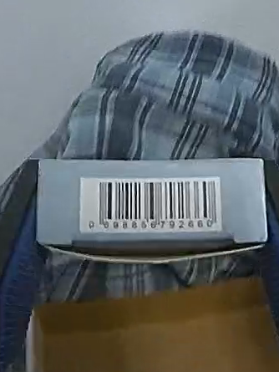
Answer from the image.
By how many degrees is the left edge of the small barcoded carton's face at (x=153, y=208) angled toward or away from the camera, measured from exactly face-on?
5° toward
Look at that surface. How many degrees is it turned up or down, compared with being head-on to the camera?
4° up
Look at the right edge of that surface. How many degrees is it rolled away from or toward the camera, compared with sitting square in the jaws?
3° away
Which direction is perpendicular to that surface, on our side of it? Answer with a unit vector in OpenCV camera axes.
[0.06, -0.11, -0.99]
